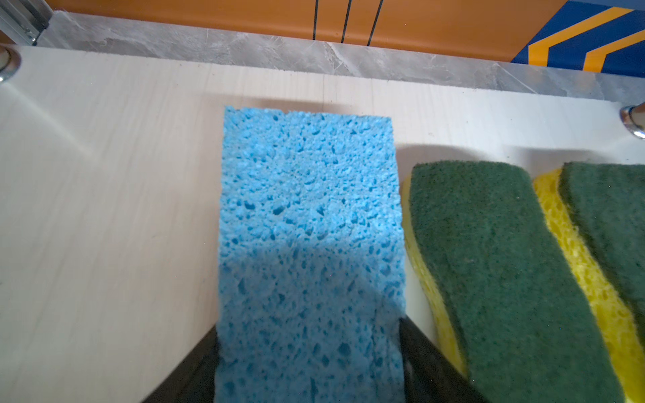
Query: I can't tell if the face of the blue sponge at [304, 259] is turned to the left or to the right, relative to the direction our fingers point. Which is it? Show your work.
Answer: Normal (right, down, forward): (0.19, -0.23, -0.95)
Fingers: (-0.04, -0.46, 0.89)
Result: Right.
